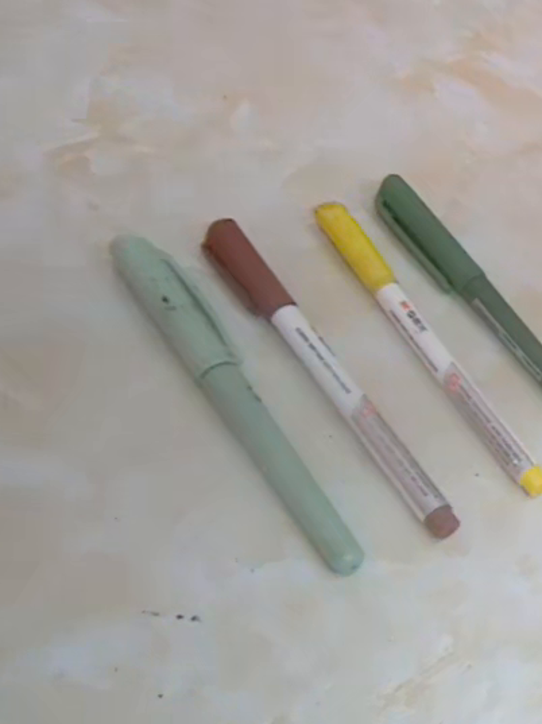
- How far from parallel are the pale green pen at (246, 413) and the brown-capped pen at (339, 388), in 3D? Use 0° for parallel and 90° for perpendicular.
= 3 degrees
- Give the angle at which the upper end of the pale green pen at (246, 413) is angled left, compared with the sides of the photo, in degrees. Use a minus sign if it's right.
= 34
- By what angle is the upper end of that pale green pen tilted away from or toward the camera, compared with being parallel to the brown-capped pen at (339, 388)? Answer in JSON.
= {"direction": "toward", "degrees": 1}
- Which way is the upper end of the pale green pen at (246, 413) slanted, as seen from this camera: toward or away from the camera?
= away
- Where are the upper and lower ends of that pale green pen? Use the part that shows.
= (128, 234) and (352, 571)
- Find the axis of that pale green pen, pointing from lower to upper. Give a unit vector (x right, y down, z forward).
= [-0.44, -0.75, 0.50]
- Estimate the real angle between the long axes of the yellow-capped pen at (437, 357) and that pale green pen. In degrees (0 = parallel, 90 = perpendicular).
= 2 degrees
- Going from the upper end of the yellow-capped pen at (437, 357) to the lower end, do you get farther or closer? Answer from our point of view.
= closer
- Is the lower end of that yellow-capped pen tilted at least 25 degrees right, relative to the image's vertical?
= yep
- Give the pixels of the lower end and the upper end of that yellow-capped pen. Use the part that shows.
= (539, 494) and (322, 204)
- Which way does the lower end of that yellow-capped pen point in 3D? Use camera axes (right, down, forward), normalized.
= [0.46, 0.72, -0.51]
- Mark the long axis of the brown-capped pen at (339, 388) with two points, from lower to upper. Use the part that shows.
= (452, 532) and (211, 224)
